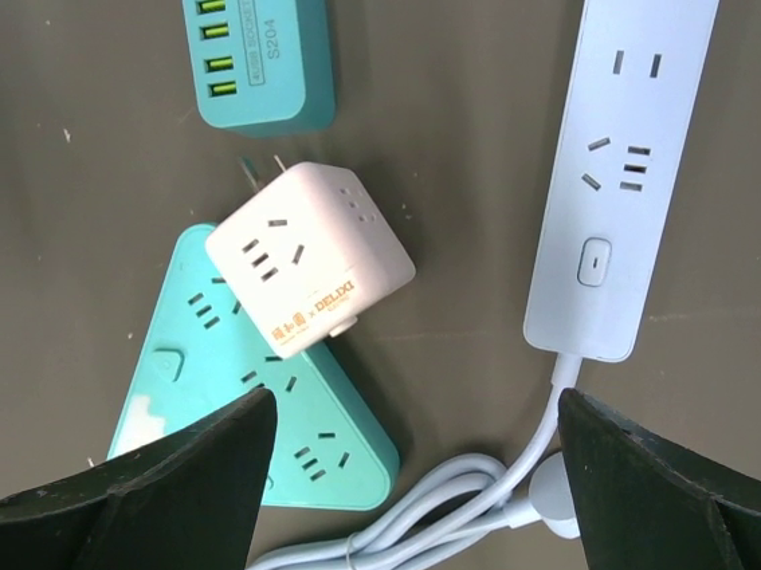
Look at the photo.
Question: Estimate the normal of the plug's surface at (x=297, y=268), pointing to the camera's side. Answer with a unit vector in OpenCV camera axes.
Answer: [-0.27, 0.10, -0.96]

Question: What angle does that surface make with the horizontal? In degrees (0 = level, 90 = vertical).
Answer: 3 degrees.

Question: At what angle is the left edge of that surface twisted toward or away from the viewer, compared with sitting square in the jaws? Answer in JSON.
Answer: {"direction": "away", "degrees": 11}

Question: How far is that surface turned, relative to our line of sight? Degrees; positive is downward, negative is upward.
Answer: 5

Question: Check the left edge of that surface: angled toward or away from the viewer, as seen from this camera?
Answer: Away.

